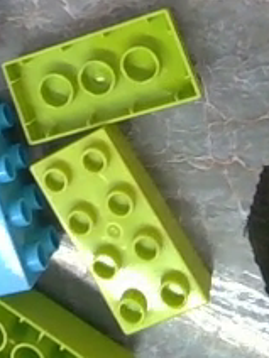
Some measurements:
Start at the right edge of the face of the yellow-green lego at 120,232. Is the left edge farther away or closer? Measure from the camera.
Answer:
farther away
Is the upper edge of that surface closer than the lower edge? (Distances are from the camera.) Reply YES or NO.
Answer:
YES
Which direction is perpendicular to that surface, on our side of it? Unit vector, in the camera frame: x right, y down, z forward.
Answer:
x=-0.17, y=0.30, z=-0.94
